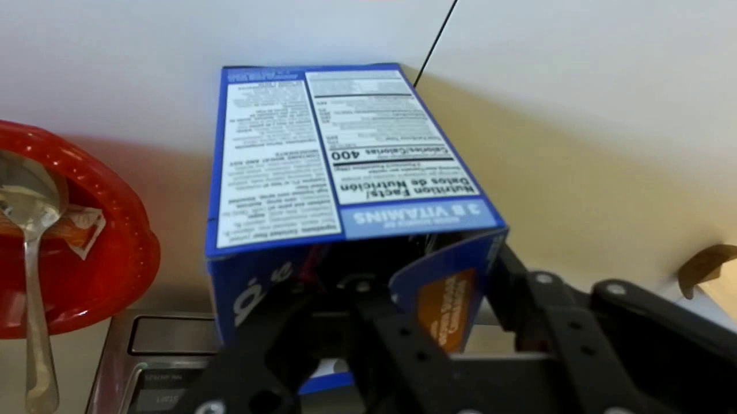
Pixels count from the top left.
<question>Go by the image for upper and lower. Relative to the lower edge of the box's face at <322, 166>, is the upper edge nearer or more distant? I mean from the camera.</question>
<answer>more distant</answer>
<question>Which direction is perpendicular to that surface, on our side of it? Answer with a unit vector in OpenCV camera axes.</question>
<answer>x=0.03, y=-0.78, z=-0.62</answer>
